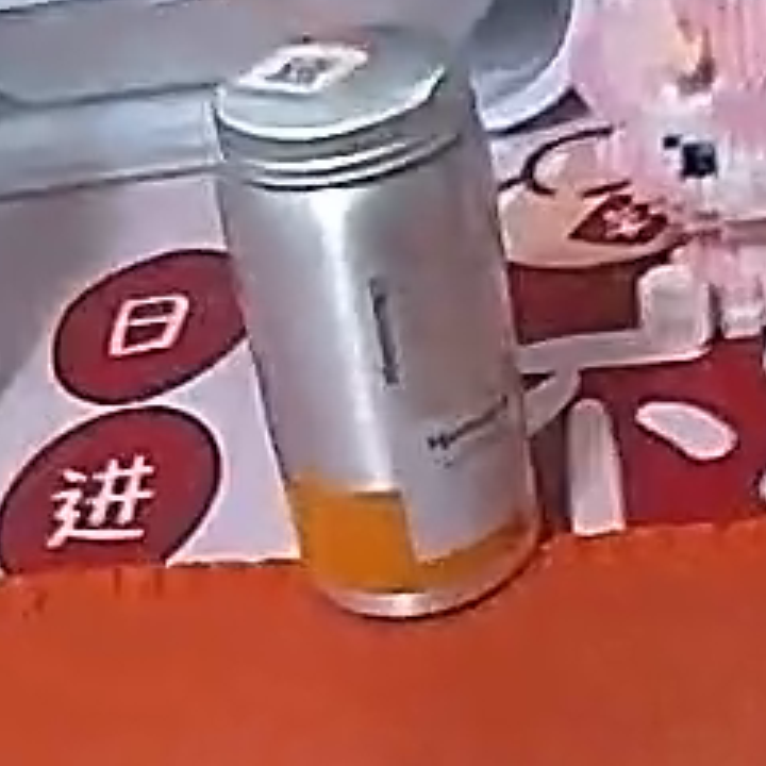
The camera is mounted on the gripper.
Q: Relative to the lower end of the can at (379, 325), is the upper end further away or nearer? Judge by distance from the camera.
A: Nearer
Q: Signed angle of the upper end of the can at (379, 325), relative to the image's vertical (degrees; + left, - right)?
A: 11
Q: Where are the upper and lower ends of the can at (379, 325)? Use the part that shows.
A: (326, 38) and (439, 612)
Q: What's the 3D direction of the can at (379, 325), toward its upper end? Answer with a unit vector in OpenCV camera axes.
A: x=-0.19, y=-0.86, z=-0.48
